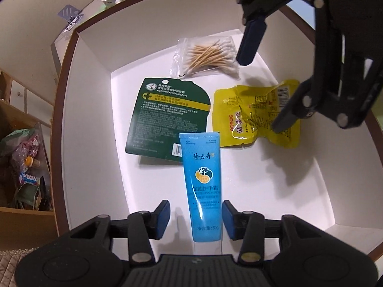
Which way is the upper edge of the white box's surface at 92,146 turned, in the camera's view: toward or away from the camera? away
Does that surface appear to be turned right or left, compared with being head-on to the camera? right
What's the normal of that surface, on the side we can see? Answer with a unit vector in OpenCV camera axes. (0.94, -0.33, -0.09)
